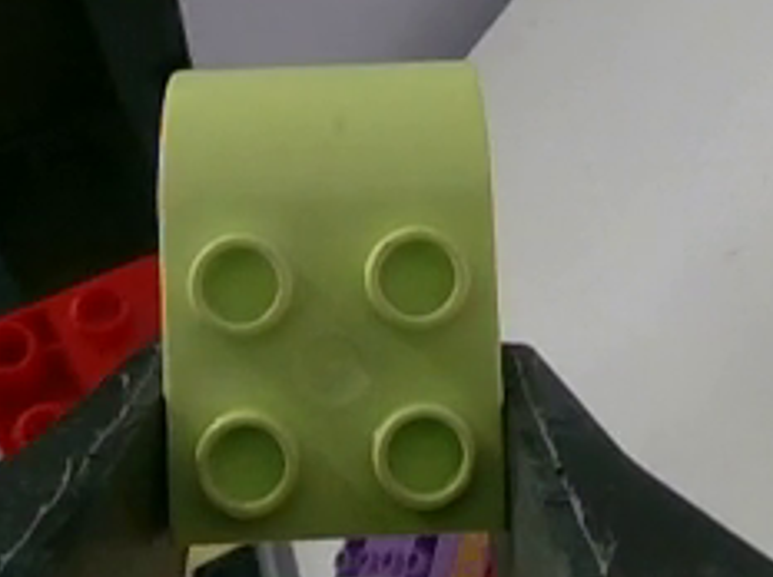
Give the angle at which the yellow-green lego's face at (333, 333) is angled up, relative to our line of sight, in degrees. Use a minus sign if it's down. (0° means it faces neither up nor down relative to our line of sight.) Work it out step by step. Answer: Normal (right, down, forward): [0.06, -0.10, -0.99]
Result: 4
